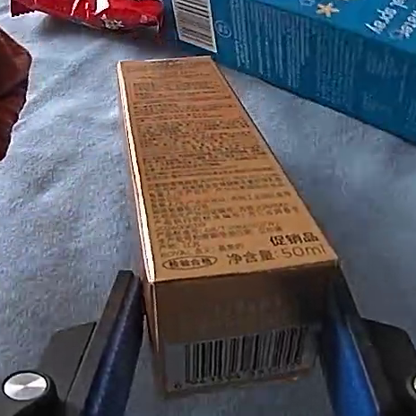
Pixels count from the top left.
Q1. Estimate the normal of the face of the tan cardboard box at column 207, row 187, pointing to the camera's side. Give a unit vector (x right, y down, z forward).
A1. (-0.02, -0.81, -0.58)

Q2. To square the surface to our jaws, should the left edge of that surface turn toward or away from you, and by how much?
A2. turn it toward me by 1°

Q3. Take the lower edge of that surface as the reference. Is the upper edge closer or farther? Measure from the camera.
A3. farther

